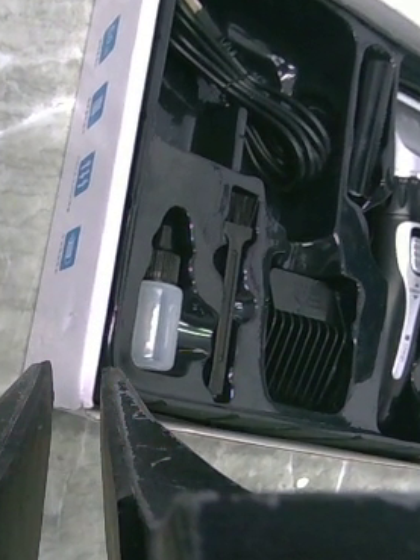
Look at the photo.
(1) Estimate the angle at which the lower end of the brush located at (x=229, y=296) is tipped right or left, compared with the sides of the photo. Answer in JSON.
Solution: {"direction": "left", "degrees": 8}
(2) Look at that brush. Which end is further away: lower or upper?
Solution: The upper end.
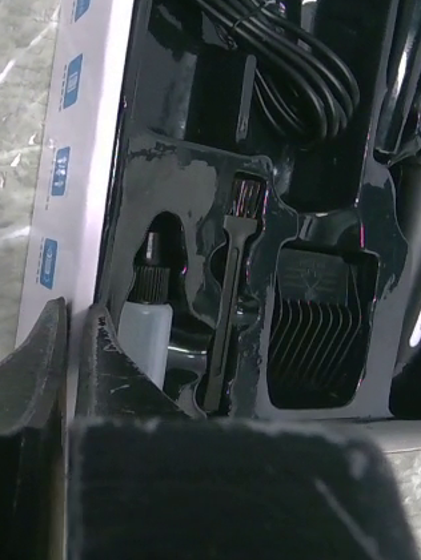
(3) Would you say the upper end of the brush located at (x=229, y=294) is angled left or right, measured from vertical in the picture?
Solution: Right.
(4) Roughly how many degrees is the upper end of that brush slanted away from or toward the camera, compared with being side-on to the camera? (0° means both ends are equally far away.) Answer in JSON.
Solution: {"direction": "toward", "degrees": 2}
